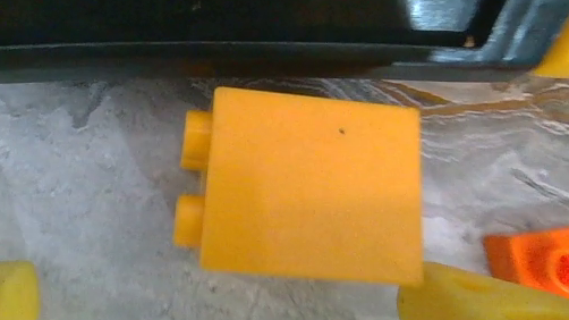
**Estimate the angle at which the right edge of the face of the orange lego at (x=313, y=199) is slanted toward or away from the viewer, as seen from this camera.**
Away from the viewer by 18 deg

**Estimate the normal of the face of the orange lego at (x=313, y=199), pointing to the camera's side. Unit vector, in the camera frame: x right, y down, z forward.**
x=0.25, y=-0.16, z=-0.95

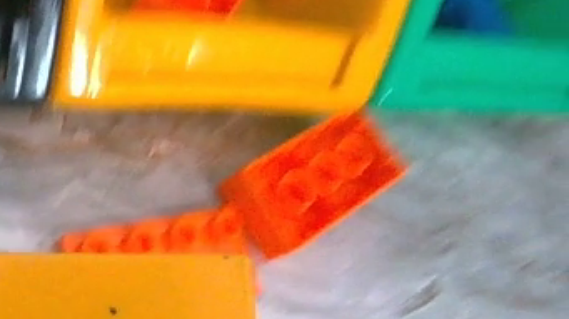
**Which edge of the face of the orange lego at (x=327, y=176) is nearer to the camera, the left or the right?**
The left edge

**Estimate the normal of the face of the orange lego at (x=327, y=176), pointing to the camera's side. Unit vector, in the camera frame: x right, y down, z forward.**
x=0.53, y=-0.39, z=-0.76

